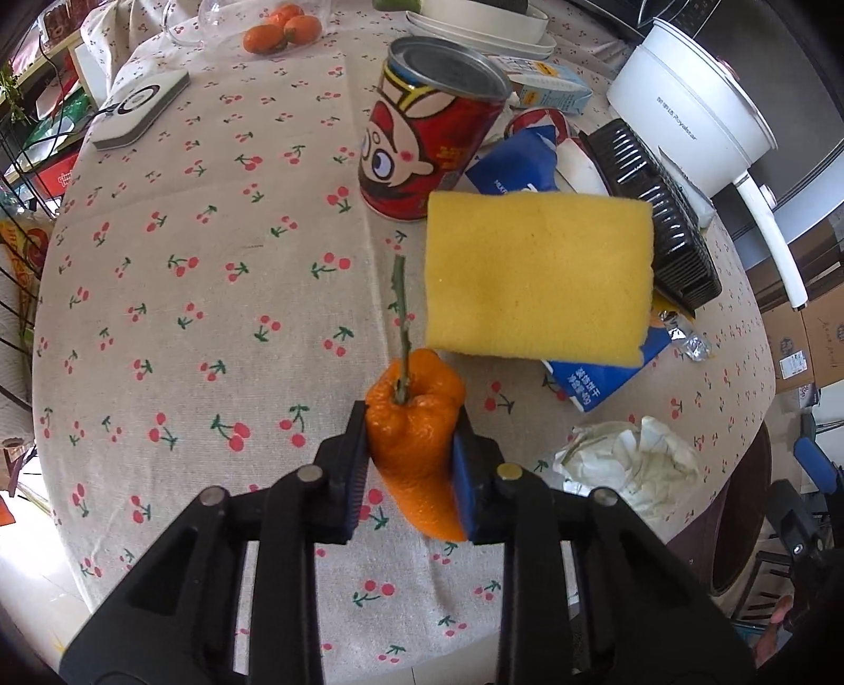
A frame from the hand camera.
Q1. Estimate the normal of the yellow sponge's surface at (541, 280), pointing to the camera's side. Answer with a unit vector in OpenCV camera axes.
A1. (-0.33, 0.21, -0.92)

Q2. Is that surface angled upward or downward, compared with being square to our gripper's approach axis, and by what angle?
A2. Up by 4 degrees.

